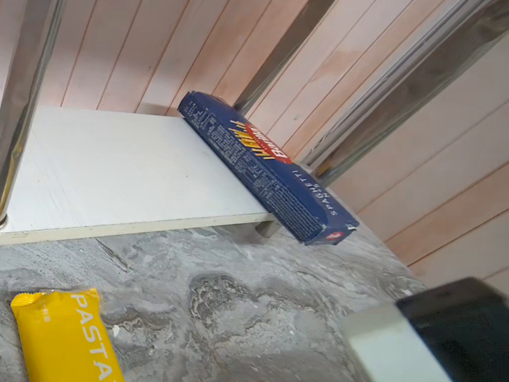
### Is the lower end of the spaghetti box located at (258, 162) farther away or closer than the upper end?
Closer

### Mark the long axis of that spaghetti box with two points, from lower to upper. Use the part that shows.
(337, 243) and (189, 91)

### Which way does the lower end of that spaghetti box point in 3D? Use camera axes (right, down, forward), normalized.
[0.58, 0.72, -0.38]

